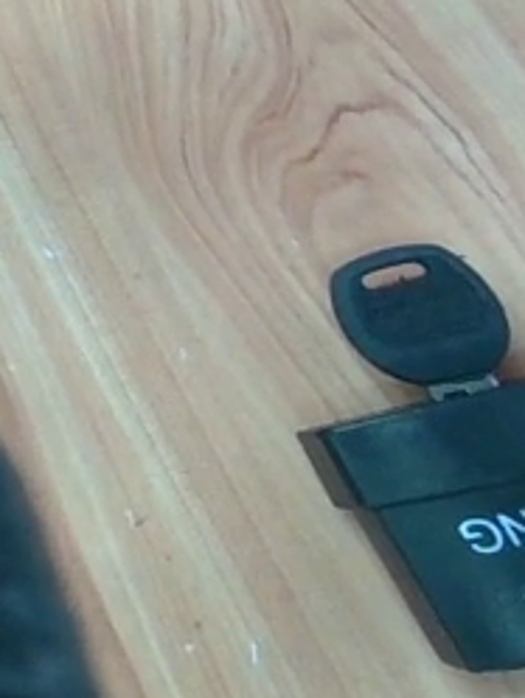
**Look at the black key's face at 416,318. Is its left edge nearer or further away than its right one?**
nearer

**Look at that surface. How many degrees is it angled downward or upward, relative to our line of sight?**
11 degrees up

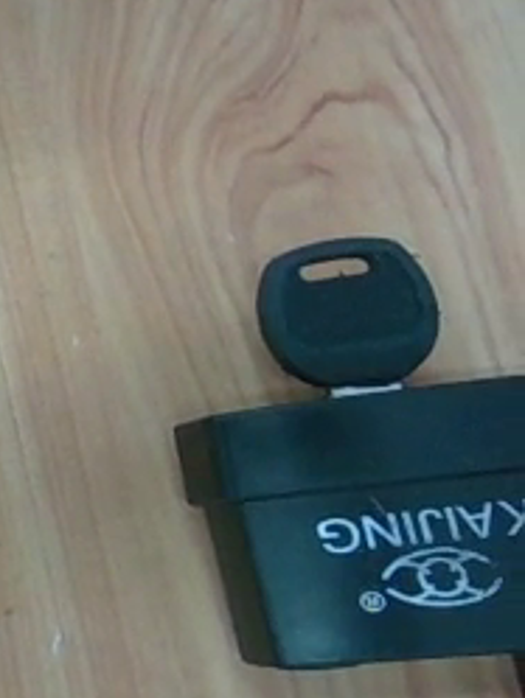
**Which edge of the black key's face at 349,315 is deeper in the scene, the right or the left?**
right

